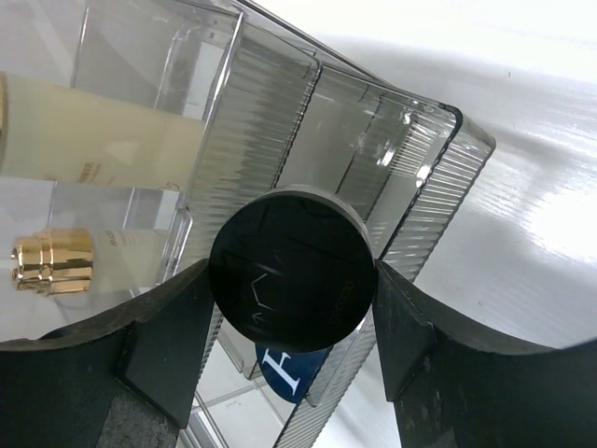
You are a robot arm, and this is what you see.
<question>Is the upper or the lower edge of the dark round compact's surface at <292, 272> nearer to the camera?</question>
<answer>the upper edge</answer>
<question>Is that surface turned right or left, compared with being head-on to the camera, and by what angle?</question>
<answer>10 degrees left</answer>
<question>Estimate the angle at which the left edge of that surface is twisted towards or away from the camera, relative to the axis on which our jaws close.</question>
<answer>7 degrees away from the camera</answer>
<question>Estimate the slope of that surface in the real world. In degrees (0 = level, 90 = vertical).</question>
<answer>37 degrees</answer>
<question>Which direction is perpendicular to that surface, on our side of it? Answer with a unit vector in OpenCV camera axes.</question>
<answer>x=-0.16, y=0.20, z=-0.97</answer>
